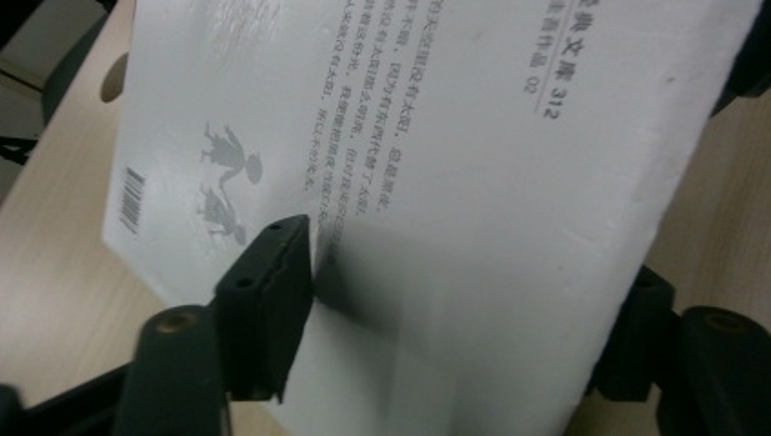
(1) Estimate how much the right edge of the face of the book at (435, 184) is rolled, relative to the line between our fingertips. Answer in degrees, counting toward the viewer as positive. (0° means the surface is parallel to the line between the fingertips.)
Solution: 33
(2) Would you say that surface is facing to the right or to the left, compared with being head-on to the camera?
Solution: Left.
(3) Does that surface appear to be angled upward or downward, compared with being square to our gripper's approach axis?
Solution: Up.
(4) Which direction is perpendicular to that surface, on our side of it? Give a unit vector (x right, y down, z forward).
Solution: x=-0.54, y=-0.04, z=-0.84
